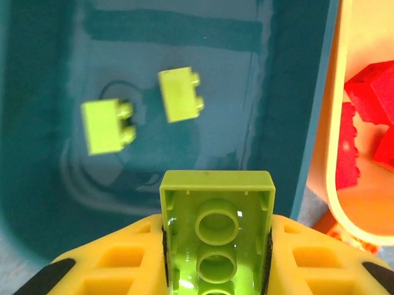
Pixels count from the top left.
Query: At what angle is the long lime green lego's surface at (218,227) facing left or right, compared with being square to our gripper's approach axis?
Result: Right by 1 deg.
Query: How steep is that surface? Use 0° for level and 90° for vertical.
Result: 12 deg.
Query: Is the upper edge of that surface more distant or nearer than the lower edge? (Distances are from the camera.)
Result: Nearer.
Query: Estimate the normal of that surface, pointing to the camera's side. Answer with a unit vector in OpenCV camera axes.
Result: (-0.06, 0.28, -0.96)
